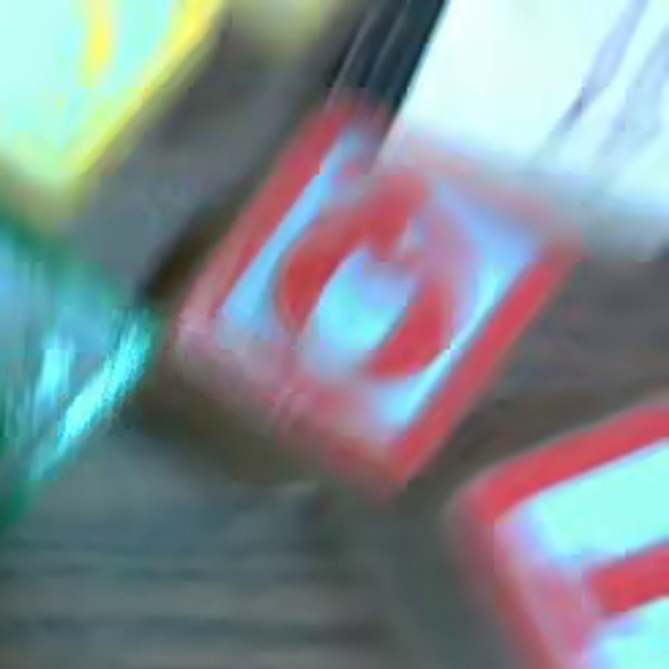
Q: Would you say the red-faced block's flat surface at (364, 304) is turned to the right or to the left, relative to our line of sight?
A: right
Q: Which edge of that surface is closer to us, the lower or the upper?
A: lower
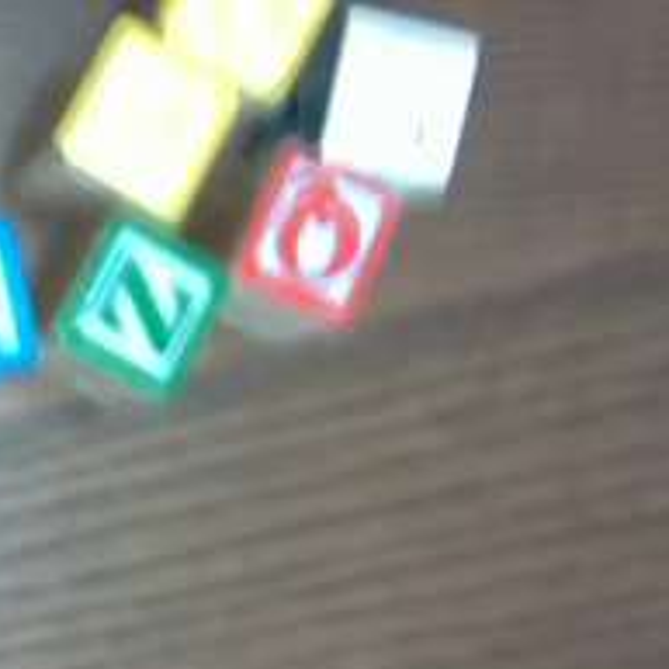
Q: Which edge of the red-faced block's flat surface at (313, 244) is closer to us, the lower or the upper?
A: lower
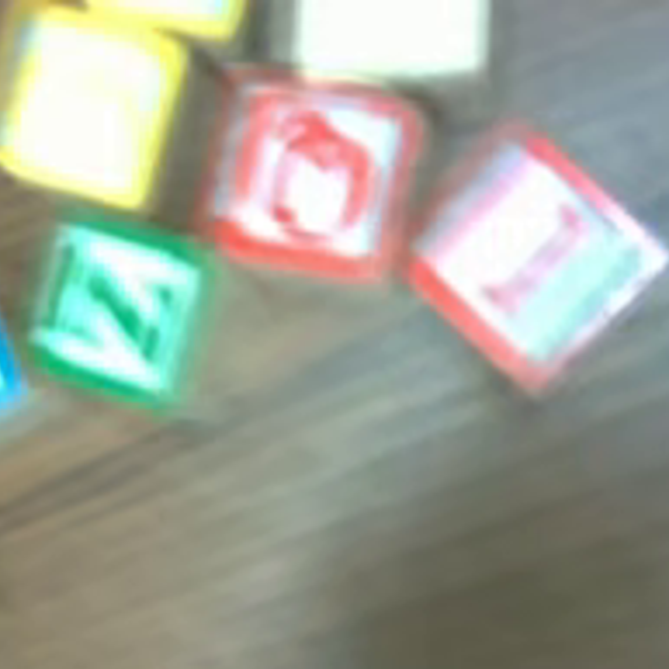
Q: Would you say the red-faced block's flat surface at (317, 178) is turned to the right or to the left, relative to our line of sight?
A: left
